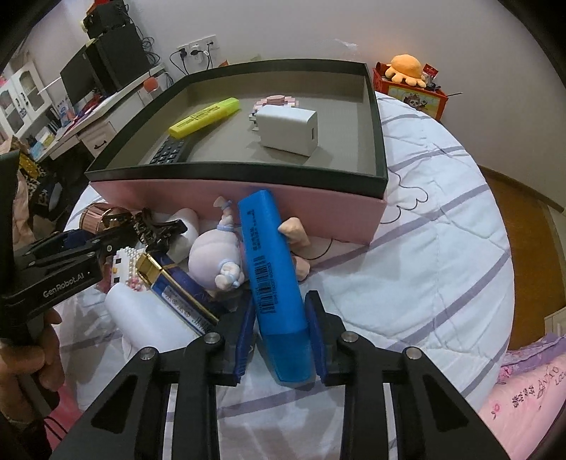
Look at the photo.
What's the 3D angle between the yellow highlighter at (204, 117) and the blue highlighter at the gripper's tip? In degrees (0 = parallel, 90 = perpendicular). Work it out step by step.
Ends: left (170, 136); right (239, 101)
Axis, right to left (right, down, forward): [-0.57, 0.65, -0.50]
Other ends: upper (254, 191); lower (295, 383)
Other axis, lower to upper: [-0.22, -0.92, 0.33]
Result: 50°
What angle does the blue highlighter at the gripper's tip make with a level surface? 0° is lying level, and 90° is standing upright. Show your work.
Ends: lower (295, 383); upper (254, 191)
Axis, upper to lower (right, down, forward): [0.22, 0.92, -0.33]
Up: [-0.12, -0.52, -0.85]
Result: 13°
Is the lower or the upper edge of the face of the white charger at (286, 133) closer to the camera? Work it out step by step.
Normal (right, down, forward): [-0.46, 0.77, -0.44]
Result: The upper edge
